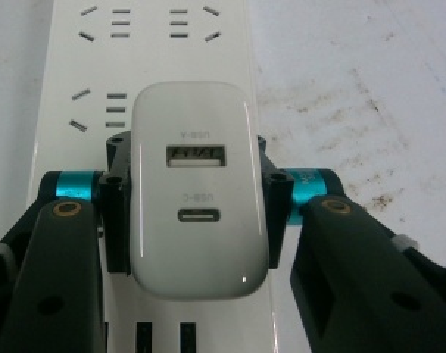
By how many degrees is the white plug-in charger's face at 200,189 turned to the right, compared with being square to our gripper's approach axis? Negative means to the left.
-4

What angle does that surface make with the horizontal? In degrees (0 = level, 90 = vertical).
2°

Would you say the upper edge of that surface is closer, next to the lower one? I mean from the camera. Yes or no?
no

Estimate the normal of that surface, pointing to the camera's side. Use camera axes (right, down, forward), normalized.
(0.15, -0.30, -0.94)

